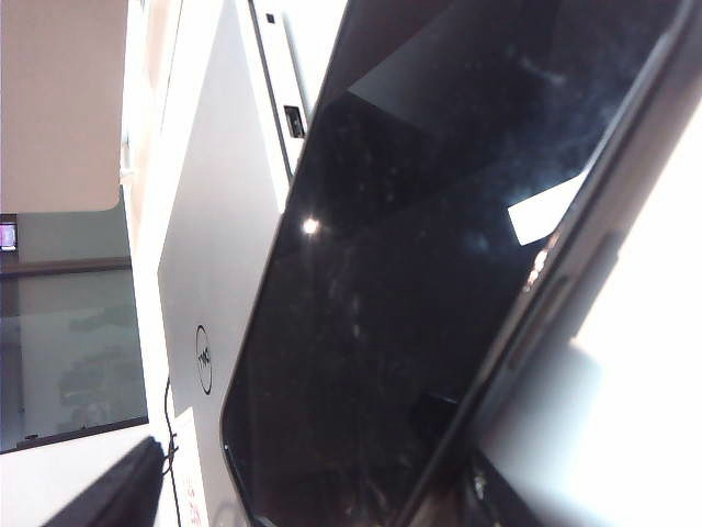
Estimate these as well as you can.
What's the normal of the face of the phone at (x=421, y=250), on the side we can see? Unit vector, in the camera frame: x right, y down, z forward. [-0.82, 0.01, -0.57]
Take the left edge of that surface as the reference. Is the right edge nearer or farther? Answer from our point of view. nearer
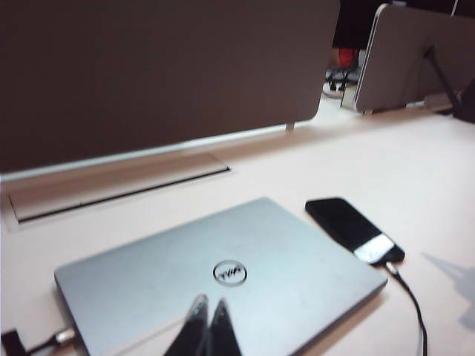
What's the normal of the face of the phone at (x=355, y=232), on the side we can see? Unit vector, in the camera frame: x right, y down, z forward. [0.09, -0.88, -0.46]
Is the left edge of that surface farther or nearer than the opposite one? nearer
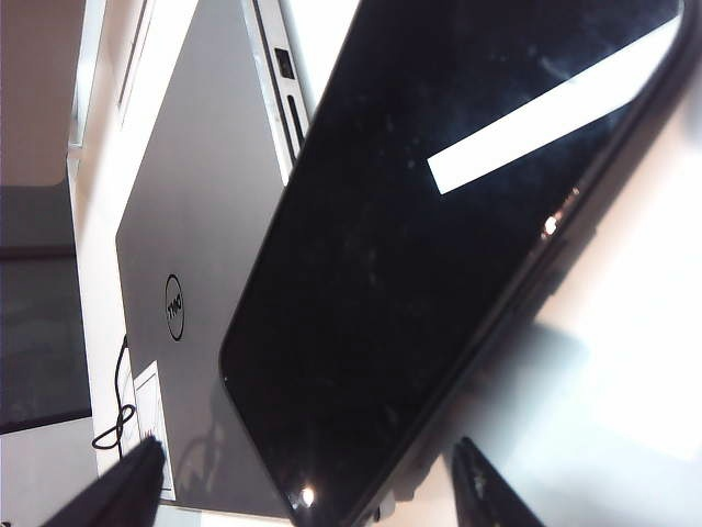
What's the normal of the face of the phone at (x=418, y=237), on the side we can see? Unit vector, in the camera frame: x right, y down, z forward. [-0.74, -0.04, -0.67]
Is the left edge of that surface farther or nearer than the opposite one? farther
